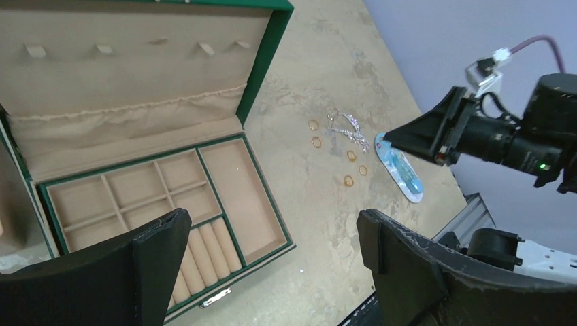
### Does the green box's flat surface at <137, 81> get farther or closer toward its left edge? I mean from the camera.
closer

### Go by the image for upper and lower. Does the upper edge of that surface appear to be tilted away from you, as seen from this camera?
no

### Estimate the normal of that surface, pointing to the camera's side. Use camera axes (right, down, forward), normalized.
[0.54, 0.78, -0.31]

